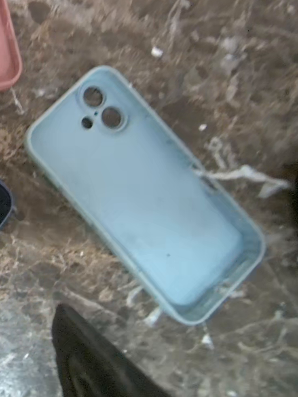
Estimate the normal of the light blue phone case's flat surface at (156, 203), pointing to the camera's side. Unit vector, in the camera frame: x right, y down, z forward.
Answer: (0.61, -0.01, -0.79)
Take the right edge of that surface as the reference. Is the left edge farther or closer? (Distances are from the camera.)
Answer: Closer.
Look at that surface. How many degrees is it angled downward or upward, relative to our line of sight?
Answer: 0°.
